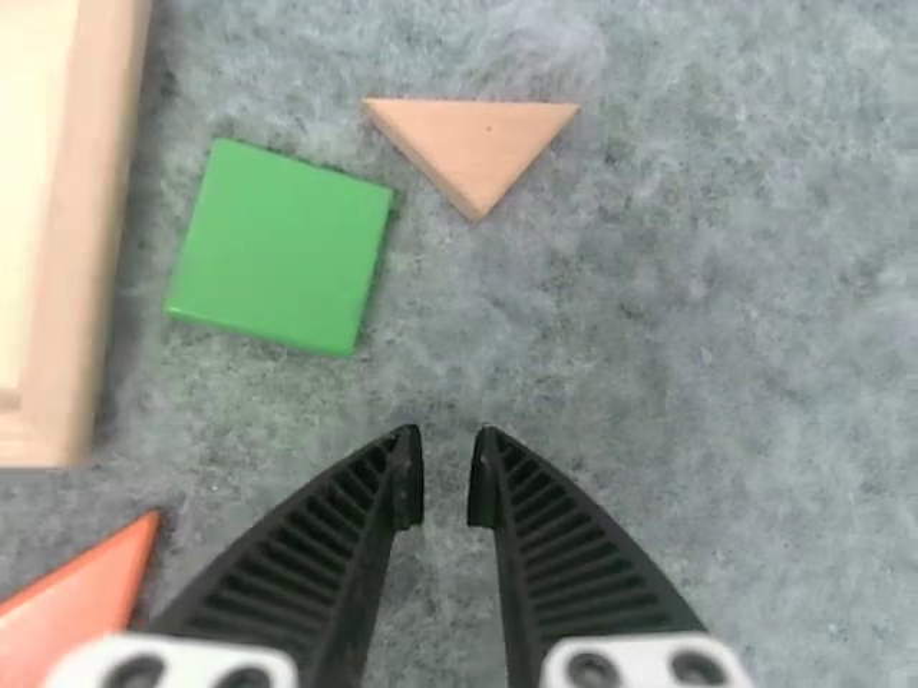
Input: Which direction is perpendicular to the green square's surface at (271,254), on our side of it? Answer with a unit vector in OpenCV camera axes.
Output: (0.24, -0.09, -0.97)
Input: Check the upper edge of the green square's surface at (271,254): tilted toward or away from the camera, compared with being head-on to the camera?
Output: Away from the camera
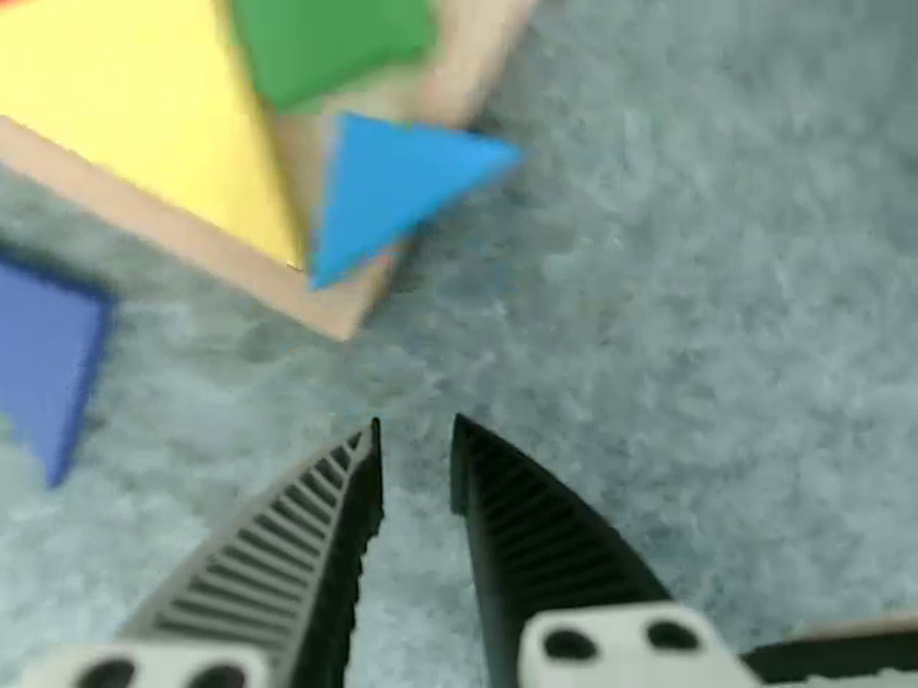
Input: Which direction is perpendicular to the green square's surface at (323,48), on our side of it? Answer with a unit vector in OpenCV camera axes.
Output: (-0.11, 0.23, -0.97)
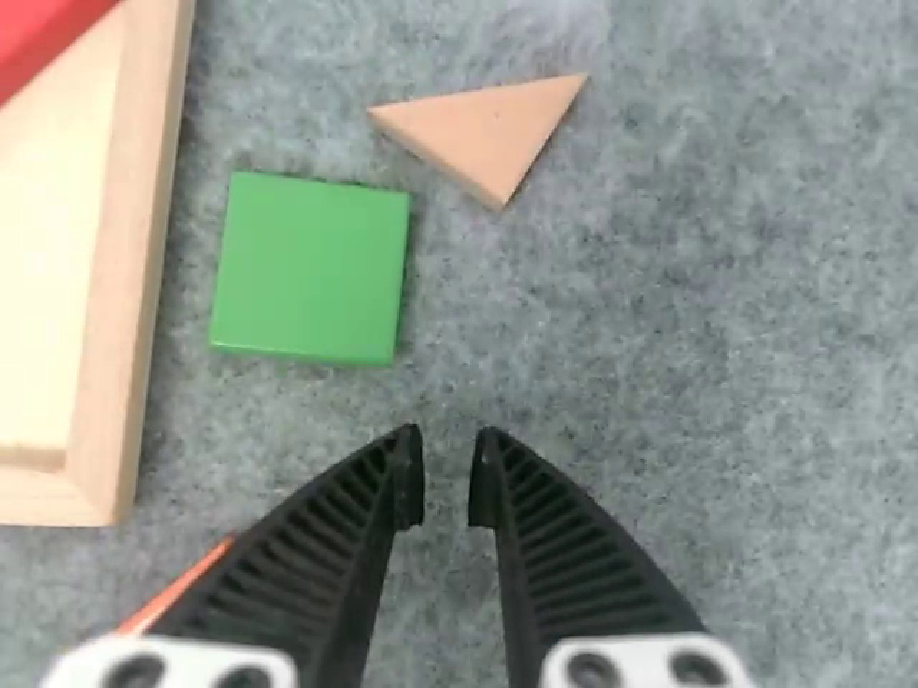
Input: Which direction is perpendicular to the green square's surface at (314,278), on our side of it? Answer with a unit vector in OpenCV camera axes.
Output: (0.10, -0.10, -0.99)
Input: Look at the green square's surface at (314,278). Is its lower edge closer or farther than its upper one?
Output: Closer
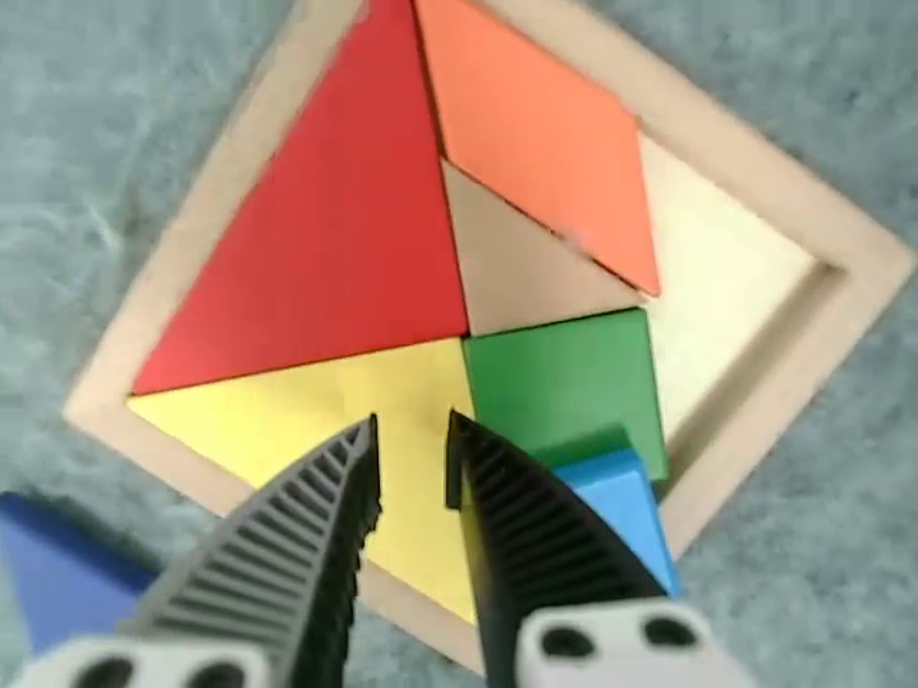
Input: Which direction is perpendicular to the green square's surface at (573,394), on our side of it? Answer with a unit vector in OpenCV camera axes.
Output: (0.00, 0.16, -0.99)
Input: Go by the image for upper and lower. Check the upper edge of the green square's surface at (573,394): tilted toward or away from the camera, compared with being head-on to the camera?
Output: Toward the camera
